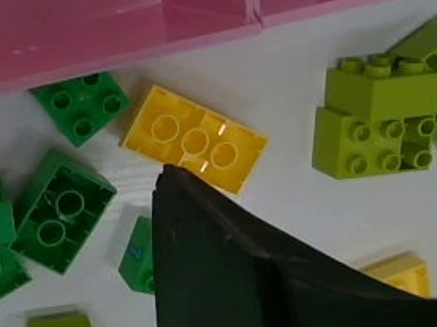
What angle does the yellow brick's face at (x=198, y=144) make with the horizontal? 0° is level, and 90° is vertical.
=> 2°
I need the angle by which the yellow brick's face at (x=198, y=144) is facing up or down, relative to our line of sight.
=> 17° down
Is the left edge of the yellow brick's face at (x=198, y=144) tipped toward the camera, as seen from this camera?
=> Yes
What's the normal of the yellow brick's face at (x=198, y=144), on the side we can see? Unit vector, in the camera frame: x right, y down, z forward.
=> (0.44, 0.29, -0.85)
